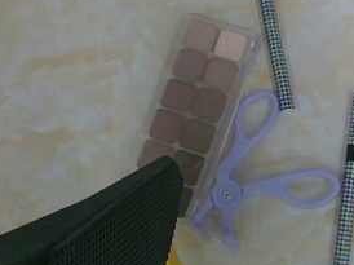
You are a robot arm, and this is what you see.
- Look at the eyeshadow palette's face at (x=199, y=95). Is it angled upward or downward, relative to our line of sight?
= Upward.
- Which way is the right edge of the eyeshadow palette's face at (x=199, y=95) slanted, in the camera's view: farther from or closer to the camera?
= Closer to the camera.
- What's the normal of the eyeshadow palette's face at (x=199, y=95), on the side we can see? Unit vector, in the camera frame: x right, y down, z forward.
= [-0.30, -0.17, -0.94]
